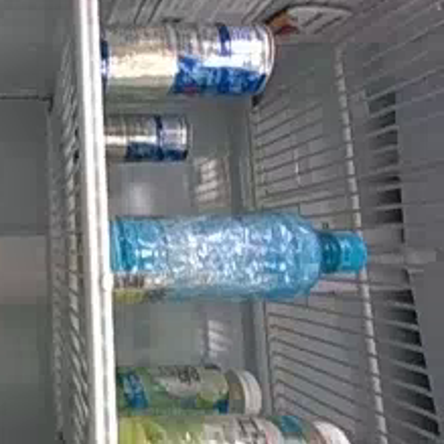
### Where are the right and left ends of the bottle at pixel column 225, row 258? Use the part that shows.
column 366, row 256 and column 110, row 259

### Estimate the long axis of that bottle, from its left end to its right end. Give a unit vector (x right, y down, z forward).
(0.91, -0.02, 0.42)

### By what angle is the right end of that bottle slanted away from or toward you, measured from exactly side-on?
Away by 27 deg.

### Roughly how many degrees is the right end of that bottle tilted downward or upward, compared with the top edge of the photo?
Up by 1 deg.

